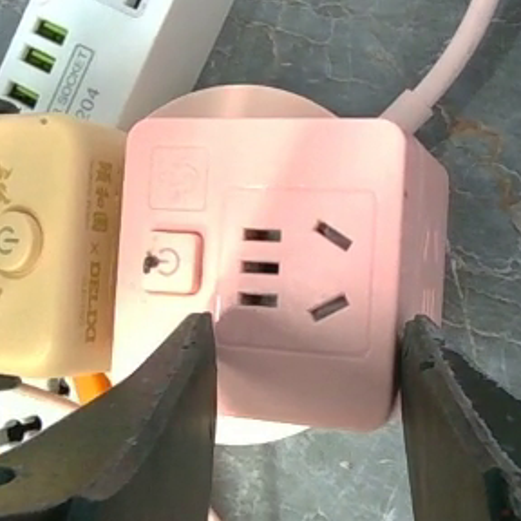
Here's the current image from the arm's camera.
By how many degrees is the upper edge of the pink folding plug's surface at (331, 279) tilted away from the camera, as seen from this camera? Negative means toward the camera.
-1
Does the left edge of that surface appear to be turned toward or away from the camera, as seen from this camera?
away from the camera
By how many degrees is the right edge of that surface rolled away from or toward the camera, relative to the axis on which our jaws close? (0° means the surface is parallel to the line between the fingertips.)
16 degrees toward the camera
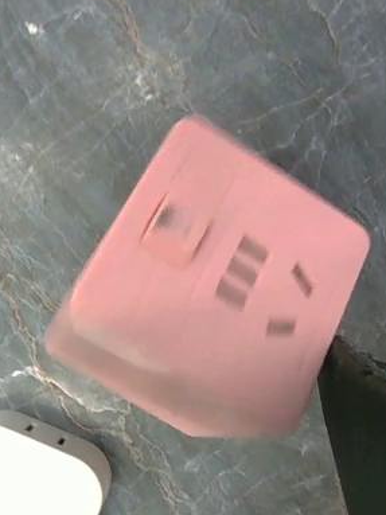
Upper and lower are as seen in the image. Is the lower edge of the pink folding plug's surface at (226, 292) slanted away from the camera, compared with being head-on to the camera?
no
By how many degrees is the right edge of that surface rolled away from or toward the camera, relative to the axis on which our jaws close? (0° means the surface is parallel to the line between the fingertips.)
12 degrees away from the camera
